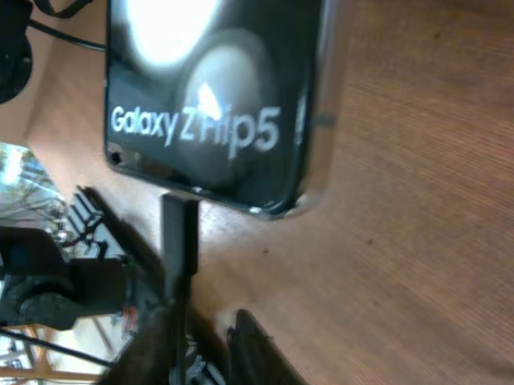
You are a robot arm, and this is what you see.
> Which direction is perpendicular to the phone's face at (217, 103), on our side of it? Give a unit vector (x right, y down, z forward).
[-0.61, 0.04, -0.79]
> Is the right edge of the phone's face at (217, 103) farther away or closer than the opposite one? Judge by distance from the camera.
Closer
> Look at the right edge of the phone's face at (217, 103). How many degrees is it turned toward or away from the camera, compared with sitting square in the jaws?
46 deg toward
